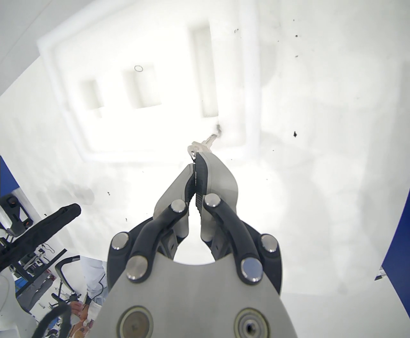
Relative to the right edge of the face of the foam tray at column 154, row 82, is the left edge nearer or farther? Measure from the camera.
farther
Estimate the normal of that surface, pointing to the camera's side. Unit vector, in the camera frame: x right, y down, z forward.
(-0.22, 0.43, -0.87)
